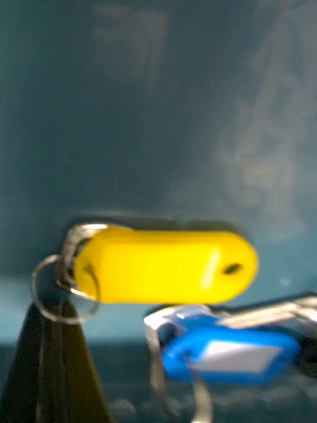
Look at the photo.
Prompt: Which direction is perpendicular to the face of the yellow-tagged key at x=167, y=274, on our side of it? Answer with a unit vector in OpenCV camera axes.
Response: [0.25, 0.55, -0.80]

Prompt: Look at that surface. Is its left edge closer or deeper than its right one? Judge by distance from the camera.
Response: Closer

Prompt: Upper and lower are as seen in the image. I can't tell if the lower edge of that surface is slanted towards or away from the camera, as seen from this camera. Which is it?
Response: Away

